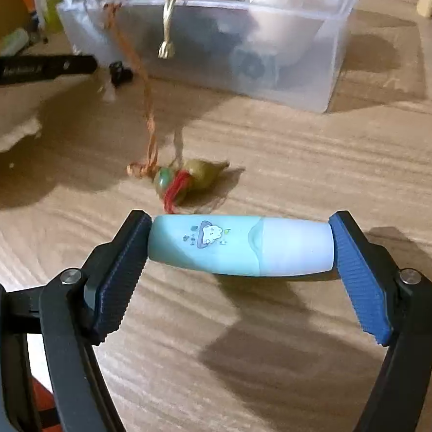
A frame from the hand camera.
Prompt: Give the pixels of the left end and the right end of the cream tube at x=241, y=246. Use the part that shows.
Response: x=149, y=235 and x=334, y=250

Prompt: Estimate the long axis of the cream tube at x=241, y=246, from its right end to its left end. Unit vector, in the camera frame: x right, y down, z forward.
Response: [-0.98, -0.08, 0.17]

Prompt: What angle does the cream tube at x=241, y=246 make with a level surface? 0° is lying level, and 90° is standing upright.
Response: 3°

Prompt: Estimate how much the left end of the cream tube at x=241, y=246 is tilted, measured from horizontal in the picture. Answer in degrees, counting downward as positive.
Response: -5

